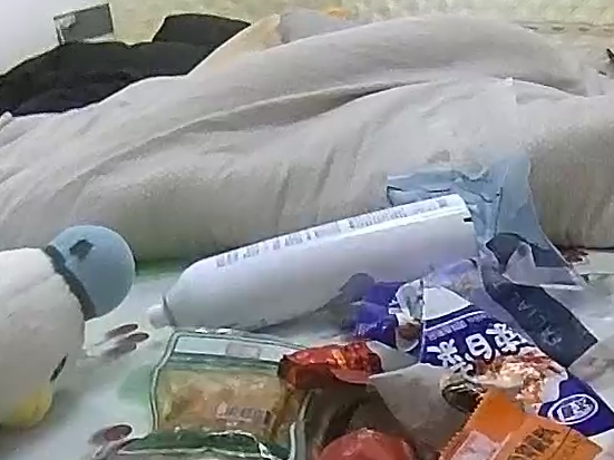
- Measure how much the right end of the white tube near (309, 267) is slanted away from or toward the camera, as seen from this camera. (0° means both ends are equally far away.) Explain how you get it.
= Ends: right (473, 220); left (148, 322)
Axis, left to right (right, down, forward): x=0.95, y=-0.31, z=0.00
Result: Toward by 1°.
